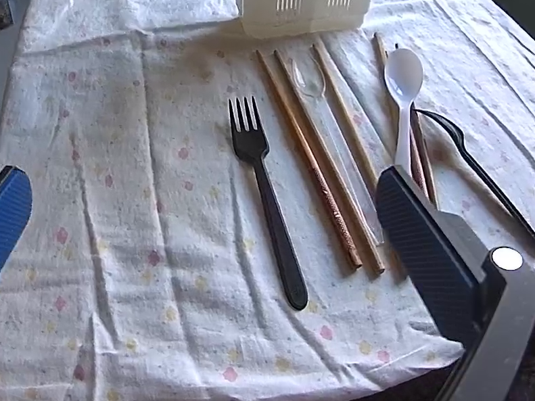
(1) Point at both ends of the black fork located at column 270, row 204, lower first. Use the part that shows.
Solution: column 301, row 309 and column 236, row 99
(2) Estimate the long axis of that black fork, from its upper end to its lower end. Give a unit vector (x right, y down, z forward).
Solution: x=0.26, y=0.84, z=-0.47
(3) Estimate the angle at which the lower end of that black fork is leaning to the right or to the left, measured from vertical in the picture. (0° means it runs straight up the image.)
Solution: to the right by 17°
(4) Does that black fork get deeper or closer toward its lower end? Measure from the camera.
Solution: closer
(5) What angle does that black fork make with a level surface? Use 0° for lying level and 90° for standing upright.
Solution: 1°
